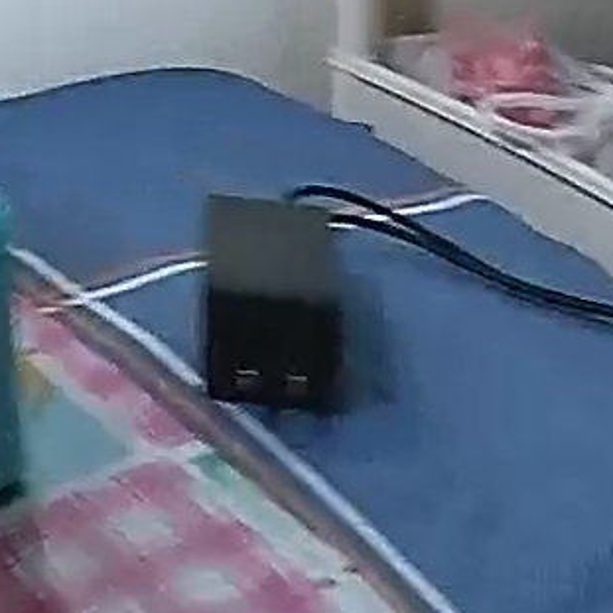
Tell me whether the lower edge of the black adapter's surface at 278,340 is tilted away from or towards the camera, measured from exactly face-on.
away
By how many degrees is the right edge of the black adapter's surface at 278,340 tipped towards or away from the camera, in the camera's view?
1° away
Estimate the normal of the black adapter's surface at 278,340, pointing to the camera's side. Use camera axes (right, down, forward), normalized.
x=0.04, y=0.45, z=-0.89
